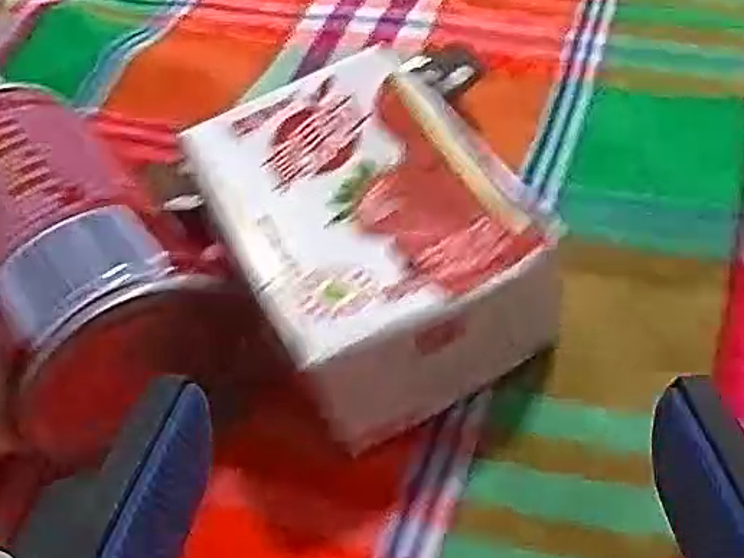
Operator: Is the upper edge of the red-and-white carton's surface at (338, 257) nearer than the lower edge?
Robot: No
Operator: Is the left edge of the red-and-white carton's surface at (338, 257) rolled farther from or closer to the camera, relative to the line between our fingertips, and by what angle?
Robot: Farther by 5°
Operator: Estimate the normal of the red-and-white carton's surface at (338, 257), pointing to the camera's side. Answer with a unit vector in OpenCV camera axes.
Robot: [-0.12, -0.60, -0.79]
